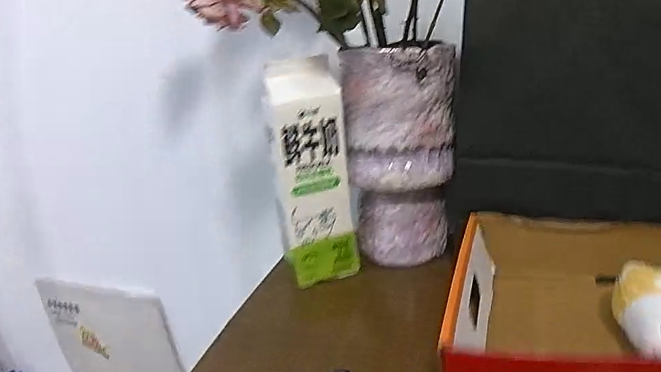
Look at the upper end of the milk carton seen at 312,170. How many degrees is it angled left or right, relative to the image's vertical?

5 deg left

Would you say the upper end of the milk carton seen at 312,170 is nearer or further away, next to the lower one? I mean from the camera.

nearer

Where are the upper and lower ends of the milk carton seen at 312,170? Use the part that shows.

306,57 and 325,282

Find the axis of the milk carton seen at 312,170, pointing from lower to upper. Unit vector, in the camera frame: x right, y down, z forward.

[-0.09, -0.96, -0.27]

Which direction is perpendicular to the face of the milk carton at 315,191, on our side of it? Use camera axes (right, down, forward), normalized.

[0.28, 0.26, -0.92]

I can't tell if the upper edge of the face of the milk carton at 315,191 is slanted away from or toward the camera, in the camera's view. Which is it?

toward the camera

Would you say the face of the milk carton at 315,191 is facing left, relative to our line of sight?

no

